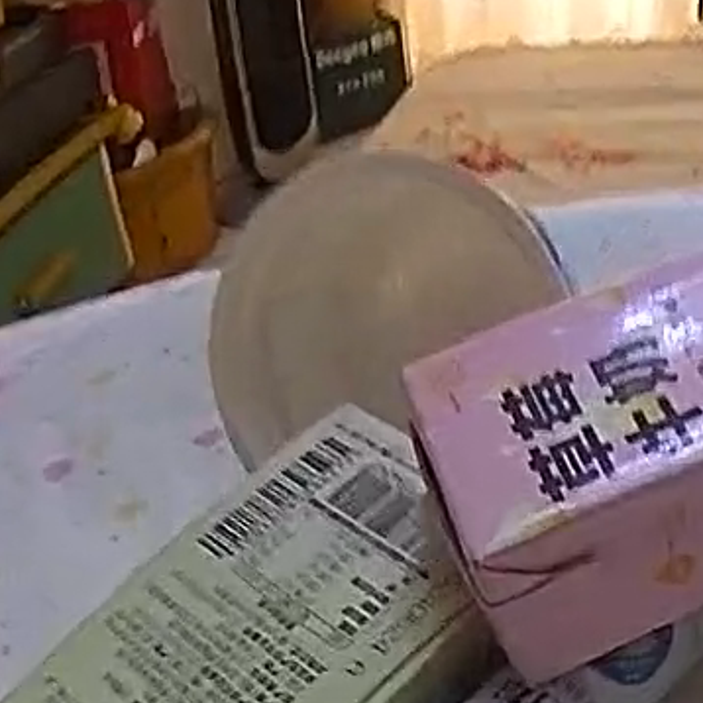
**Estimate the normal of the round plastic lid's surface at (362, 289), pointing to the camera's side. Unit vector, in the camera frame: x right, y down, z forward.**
[-0.47, 0.31, -0.83]

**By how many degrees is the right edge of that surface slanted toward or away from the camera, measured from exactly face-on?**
29° toward

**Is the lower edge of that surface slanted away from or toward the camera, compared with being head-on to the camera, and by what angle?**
17° away

